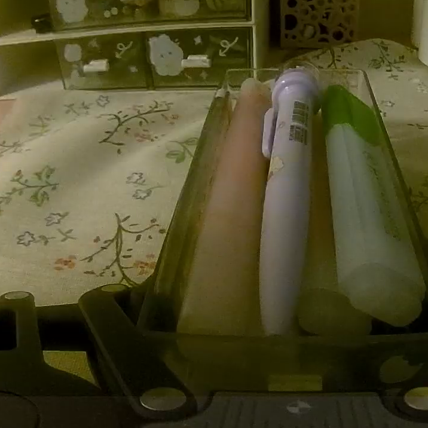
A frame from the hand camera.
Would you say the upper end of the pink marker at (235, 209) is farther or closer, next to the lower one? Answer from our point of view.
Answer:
Farther.
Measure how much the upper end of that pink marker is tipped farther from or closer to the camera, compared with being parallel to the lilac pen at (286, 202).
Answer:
0°.
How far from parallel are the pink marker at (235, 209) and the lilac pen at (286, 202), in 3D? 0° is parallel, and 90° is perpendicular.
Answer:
1°.
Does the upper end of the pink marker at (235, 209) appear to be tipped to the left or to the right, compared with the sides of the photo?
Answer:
Right.
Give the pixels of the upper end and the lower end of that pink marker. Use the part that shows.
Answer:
(256, 79) and (218, 339)
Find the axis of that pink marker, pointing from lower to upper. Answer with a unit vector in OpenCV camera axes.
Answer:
(0.14, -0.70, 0.70)
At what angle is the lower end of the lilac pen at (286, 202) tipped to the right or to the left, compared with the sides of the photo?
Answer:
Left by 4°.
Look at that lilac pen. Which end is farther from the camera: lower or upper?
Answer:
Upper.
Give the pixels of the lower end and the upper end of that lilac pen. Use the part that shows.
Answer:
(277, 336) and (295, 67)
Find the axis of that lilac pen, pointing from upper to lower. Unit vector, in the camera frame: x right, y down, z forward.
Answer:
(-0.16, 0.70, -0.70)
